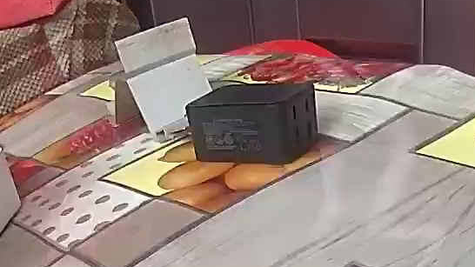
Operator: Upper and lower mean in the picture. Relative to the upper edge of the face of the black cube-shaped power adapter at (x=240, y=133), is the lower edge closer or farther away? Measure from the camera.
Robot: Farther away
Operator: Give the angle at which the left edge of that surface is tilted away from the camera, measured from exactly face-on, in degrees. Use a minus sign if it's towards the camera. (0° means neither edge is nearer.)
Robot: 35
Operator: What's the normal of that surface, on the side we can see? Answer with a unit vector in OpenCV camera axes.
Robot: x=-0.54, y=0.36, z=-0.76
